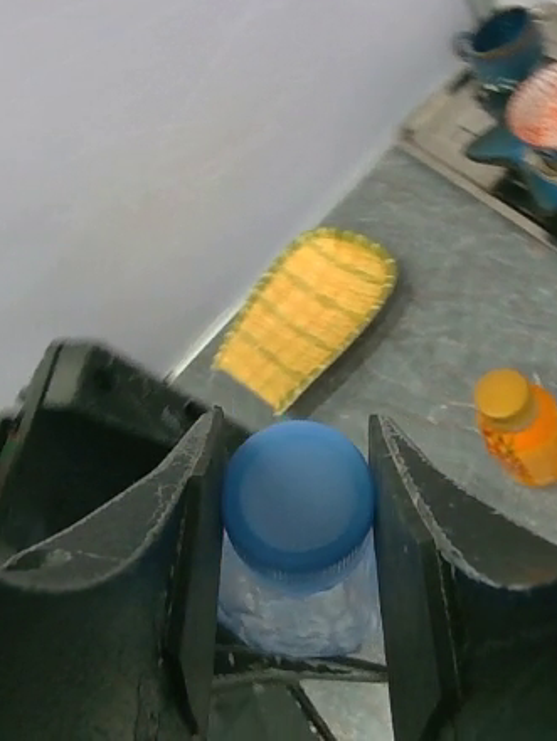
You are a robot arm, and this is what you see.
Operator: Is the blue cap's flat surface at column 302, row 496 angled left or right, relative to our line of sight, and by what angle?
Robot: 2° right
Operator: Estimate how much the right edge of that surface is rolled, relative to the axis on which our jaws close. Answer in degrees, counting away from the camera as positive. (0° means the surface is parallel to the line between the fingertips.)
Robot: 2
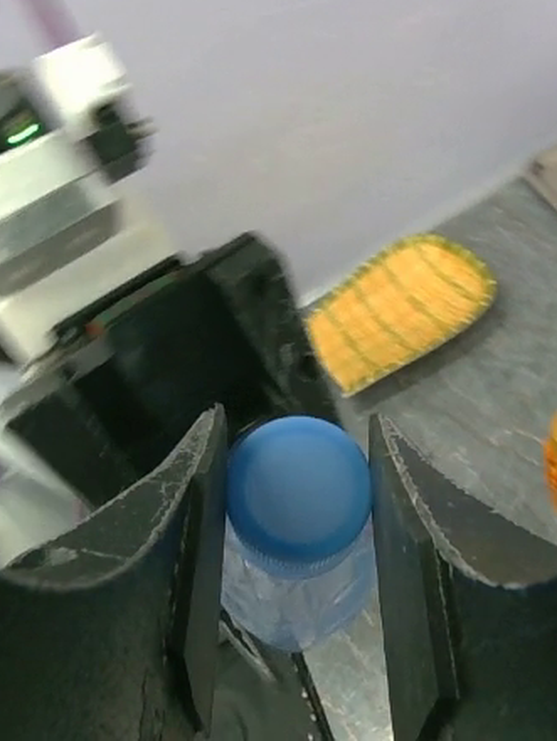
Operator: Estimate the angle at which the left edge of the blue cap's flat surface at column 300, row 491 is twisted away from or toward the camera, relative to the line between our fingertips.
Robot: 5° toward
